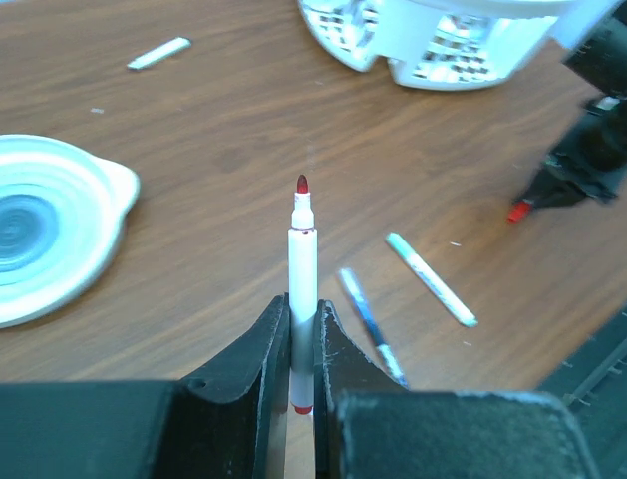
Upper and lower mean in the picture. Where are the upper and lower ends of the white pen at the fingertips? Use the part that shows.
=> <304, 175> and <301, 413>
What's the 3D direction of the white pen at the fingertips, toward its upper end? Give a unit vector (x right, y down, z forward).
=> (0.02, -0.97, -0.22)
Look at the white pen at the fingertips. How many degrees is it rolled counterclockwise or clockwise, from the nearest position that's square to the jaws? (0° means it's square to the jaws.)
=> 1 degree clockwise
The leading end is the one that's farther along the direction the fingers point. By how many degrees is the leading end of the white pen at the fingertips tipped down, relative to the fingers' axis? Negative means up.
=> -55
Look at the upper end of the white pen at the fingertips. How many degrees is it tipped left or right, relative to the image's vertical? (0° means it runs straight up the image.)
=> 1 degree right
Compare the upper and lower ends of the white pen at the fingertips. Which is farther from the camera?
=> Lower
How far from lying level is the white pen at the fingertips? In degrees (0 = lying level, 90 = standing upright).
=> 39 degrees
